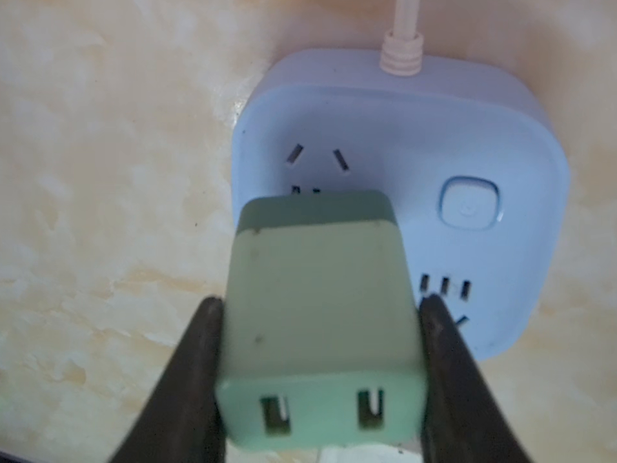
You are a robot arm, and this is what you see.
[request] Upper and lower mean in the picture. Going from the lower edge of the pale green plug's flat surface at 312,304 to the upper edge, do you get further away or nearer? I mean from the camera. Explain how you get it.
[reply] Normal (right, down, forward): [-0.10, -0.67, -0.74]
Result: Further away
